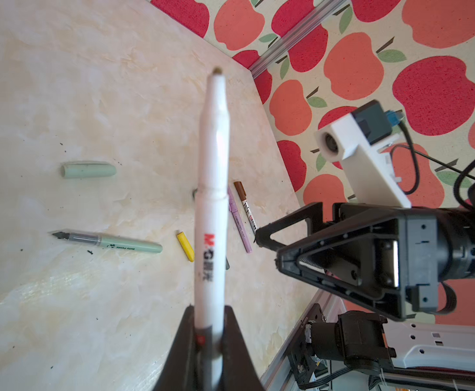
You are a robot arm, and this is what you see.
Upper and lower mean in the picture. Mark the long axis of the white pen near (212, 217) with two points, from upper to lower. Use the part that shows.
(216, 67) and (206, 390)
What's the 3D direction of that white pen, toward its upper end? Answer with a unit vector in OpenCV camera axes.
[0.06, -0.97, -0.24]
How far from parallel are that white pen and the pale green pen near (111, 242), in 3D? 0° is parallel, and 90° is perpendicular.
68 degrees
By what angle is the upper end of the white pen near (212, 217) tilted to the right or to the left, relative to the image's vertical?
right by 2 degrees
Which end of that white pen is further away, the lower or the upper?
lower
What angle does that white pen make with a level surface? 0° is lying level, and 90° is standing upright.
30 degrees
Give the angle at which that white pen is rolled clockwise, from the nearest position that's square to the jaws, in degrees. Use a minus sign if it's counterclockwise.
2
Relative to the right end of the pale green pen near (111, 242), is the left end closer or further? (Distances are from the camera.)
closer
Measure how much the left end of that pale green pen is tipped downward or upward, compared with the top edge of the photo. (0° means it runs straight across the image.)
up by 7 degrees
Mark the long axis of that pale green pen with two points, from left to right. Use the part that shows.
(52, 234) and (162, 248)
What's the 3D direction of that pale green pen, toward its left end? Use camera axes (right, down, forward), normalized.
[-0.64, -0.25, -0.73]
